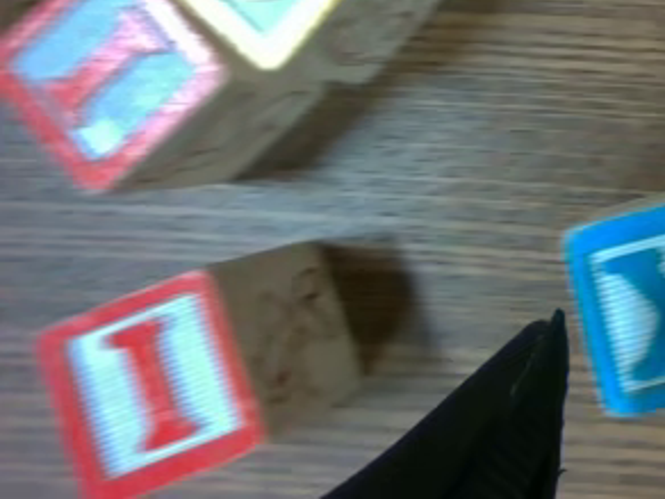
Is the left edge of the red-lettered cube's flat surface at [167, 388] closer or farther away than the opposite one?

farther away

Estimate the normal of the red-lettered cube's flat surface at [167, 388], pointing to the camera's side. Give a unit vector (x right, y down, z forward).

[-0.48, 0.14, -0.87]

